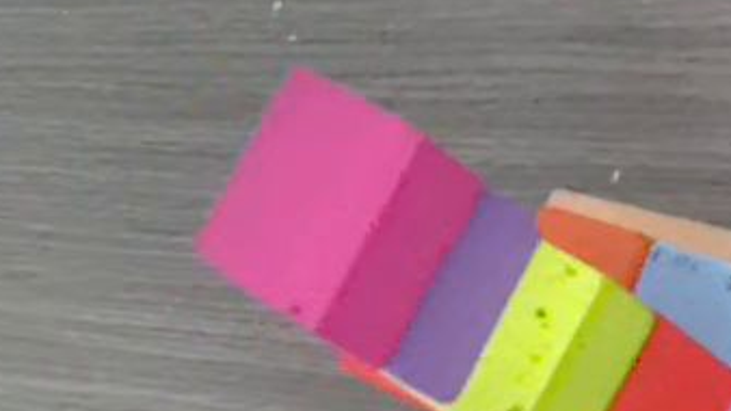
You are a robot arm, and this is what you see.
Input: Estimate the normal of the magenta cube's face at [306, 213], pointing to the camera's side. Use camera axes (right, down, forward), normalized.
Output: x=-0.62, y=-0.42, z=-0.66
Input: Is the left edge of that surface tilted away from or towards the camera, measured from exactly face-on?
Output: away
